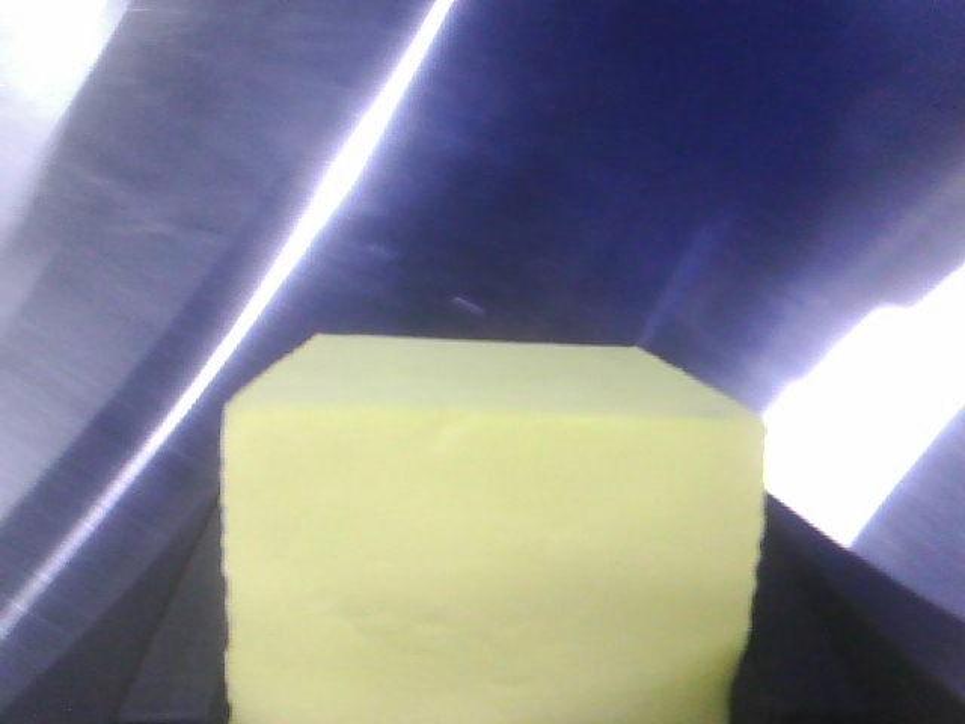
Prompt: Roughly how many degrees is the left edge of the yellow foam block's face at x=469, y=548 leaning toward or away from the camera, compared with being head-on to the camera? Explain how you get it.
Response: Normal (right, down, forward): (0.03, 0.05, -1.00)
Result: 1 degree toward

